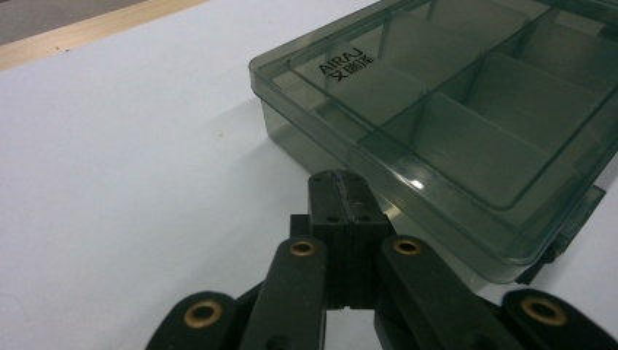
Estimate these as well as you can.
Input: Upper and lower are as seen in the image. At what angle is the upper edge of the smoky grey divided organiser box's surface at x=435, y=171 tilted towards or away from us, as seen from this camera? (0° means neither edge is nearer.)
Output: Away from us by 41°
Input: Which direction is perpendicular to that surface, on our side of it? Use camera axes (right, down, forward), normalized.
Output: [0.00, -0.63, -0.78]
